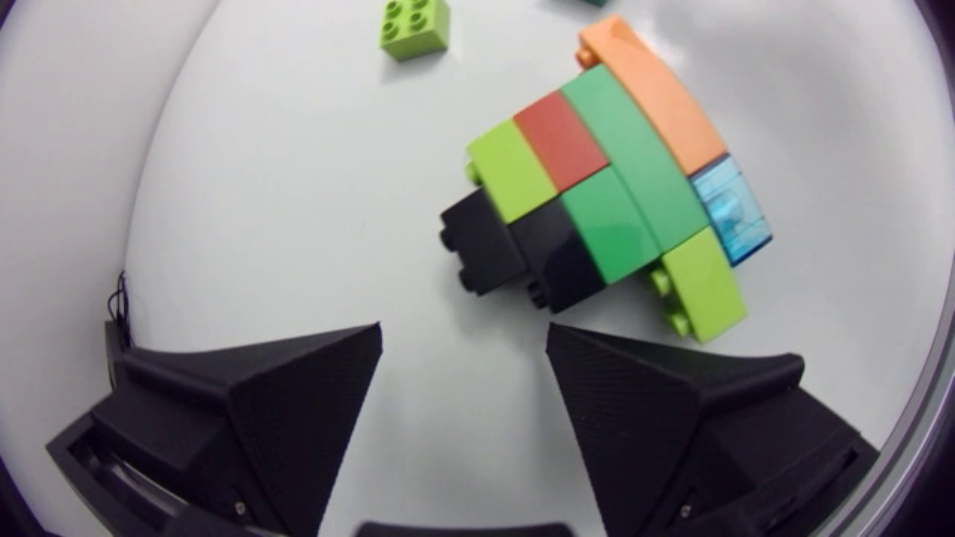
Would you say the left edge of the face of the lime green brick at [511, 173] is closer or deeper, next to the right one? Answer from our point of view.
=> deeper
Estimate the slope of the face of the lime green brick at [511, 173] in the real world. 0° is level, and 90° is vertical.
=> 1°
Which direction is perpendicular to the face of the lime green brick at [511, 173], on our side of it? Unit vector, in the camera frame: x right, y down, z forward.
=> (-0.32, 0.01, -0.95)
